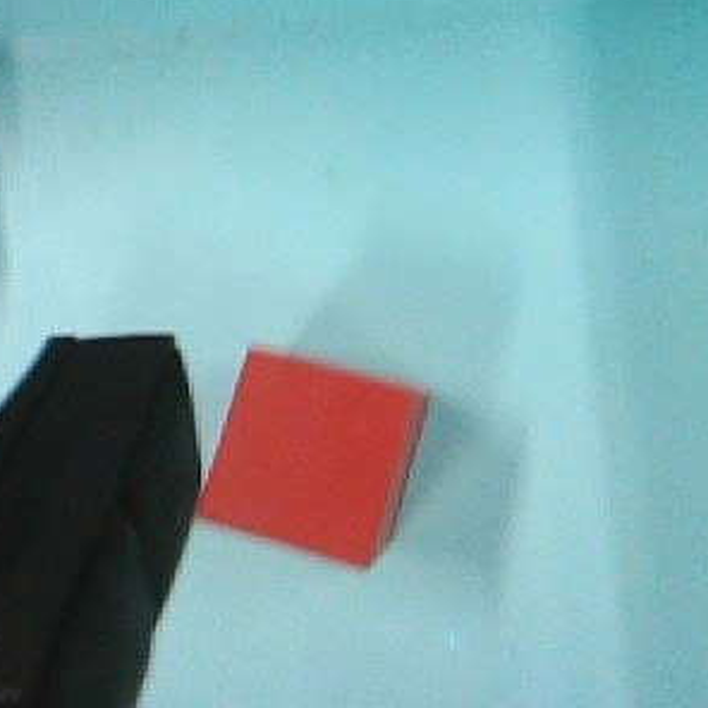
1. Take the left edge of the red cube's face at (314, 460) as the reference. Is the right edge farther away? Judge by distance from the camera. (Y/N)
N
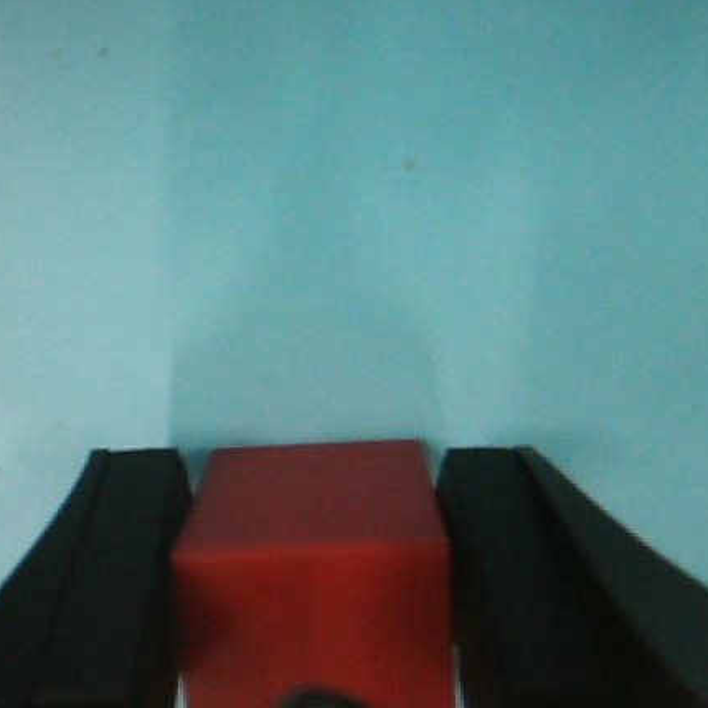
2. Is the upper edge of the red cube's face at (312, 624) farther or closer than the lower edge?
closer
